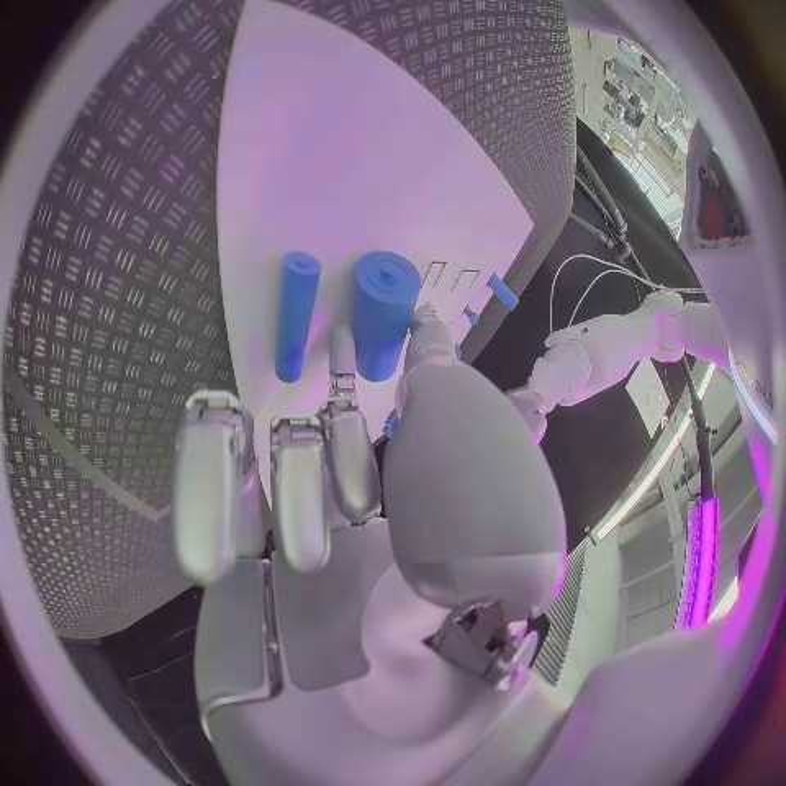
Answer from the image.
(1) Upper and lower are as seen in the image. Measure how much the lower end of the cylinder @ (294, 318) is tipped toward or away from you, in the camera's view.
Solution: Away from me by 38°.
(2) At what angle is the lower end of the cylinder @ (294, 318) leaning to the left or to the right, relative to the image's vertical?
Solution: To the left by 7°.
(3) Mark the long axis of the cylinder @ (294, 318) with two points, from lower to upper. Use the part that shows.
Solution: (287, 382) and (303, 253)
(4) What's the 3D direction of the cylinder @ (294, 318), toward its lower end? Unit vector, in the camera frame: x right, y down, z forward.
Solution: x=-0.40, y=0.62, z=0.67
